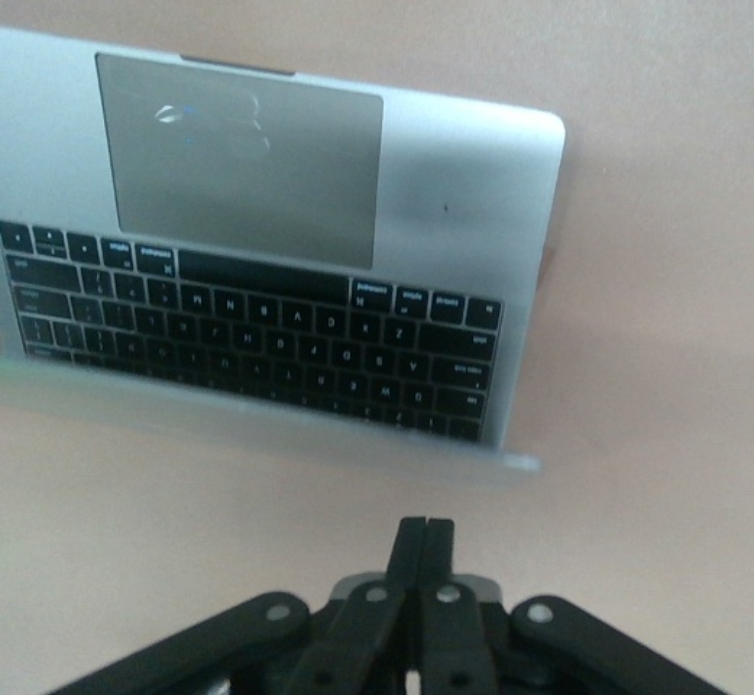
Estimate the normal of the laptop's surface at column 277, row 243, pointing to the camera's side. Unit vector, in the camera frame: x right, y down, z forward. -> (-0.23, 0.42, -0.88)
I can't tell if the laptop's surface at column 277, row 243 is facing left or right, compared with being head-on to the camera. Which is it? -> left
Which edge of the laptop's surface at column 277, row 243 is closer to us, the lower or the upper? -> the upper edge
